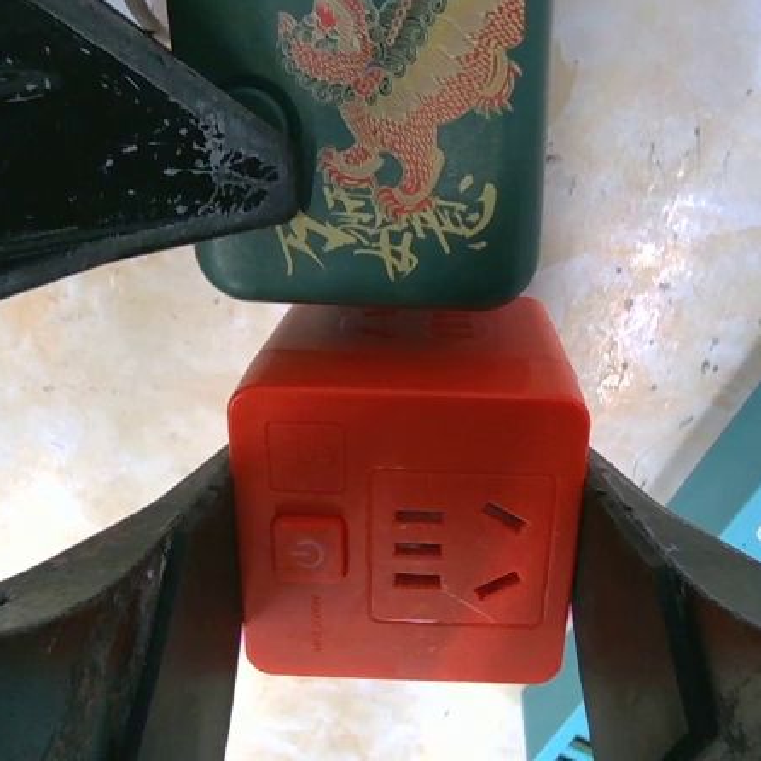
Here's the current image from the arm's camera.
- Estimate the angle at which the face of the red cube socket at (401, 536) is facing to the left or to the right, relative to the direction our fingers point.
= left by 1°
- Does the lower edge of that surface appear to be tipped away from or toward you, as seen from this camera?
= away
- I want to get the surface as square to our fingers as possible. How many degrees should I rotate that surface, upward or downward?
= turn it down by 31°
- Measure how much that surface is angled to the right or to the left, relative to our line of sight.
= left by 3°
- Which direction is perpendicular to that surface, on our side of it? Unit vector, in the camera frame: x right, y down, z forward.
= (-0.07, 0.36, -0.93)
